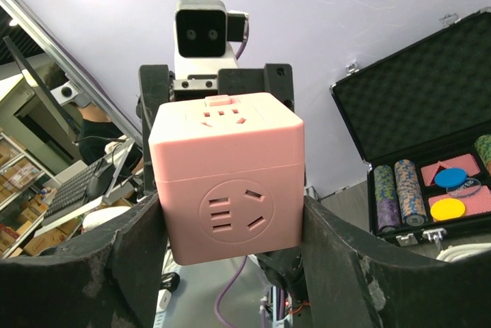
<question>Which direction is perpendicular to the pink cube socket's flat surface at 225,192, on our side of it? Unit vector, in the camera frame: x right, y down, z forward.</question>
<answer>x=0.11, y=0.38, z=-0.92</answer>
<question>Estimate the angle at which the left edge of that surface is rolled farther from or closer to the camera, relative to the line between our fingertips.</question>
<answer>6° closer.</answer>
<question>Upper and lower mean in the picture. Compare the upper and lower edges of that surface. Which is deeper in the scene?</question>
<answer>Lower.</answer>
